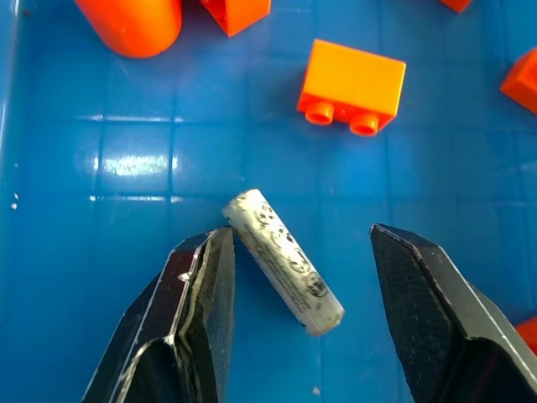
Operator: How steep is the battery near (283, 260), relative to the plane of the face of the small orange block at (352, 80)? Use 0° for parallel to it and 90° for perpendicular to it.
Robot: 3 degrees.
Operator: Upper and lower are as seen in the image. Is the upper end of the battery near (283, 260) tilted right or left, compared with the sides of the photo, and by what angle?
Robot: Left by 35 degrees.
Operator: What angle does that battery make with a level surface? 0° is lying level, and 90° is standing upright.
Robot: 1 degree.
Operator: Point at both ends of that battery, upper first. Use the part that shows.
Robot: (238, 195) and (331, 329)
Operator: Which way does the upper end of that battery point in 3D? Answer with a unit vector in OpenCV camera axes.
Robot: x=-0.57, y=-0.82, z=0.09
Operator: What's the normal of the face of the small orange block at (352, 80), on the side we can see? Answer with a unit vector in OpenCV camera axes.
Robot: x=0.07, y=-0.09, z=-0.99
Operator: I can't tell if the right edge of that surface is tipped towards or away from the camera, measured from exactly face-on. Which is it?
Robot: Away from the camera.
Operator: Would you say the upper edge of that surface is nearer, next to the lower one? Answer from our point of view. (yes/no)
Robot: No.
